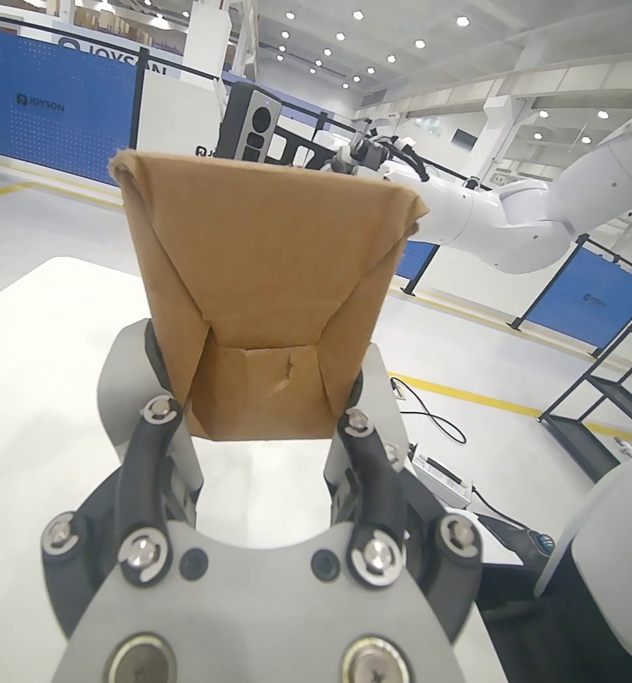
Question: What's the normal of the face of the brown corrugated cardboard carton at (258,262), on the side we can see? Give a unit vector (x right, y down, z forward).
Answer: x=0.16, y=0.58, z=-0.80

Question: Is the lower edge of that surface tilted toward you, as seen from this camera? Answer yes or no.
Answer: no

